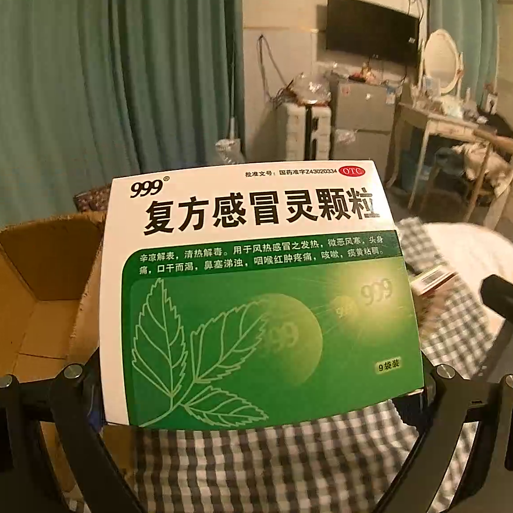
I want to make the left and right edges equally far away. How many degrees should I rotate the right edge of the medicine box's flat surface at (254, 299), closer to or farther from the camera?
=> turn it 1° closer to the camera
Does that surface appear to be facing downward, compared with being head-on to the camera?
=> no
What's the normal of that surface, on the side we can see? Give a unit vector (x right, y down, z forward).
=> (0.02, -0.34, -0.94)
